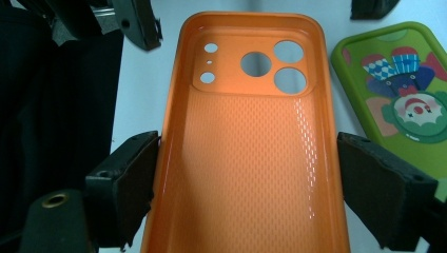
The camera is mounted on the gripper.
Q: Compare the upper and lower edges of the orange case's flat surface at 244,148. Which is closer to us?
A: lower
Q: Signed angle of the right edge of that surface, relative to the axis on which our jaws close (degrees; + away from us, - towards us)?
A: -3
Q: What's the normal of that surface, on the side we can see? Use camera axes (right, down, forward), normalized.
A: x=-0.04, y=-0.35, z=-0.94
